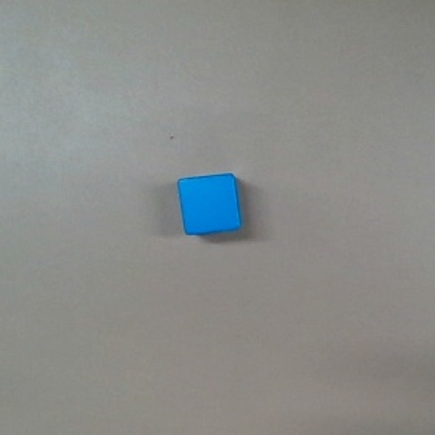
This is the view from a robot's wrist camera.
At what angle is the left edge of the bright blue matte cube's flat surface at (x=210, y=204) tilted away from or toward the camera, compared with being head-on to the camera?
2° away.
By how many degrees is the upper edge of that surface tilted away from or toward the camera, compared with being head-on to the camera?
1° away.
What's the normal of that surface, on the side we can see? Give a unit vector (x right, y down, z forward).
[-0.03, 0.01, -1.00]
